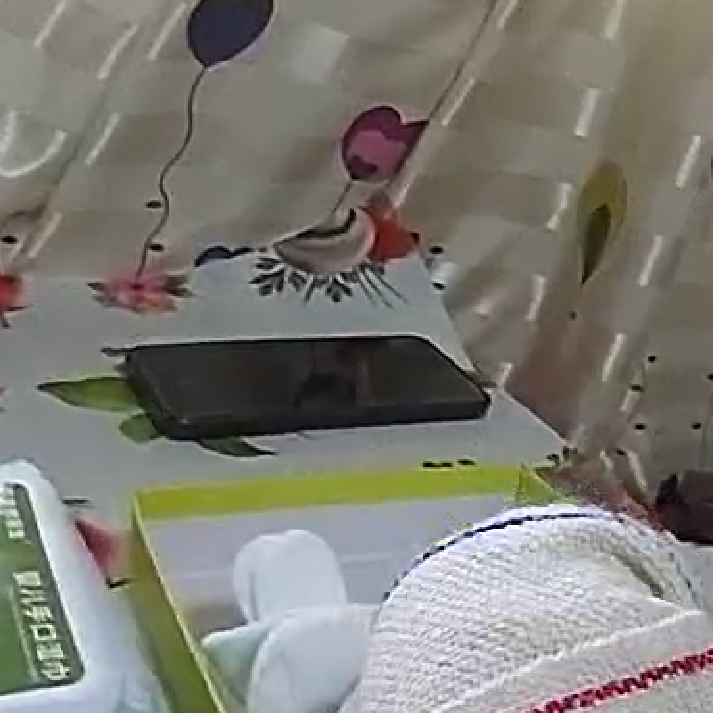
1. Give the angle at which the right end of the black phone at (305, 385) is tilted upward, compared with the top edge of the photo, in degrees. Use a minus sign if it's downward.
1
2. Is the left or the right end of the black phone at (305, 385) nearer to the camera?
Left.
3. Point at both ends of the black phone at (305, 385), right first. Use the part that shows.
(491, 382) and (119, 391)
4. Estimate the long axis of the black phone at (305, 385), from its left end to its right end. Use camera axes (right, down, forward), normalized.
[0.91, 0.00, 0.41]
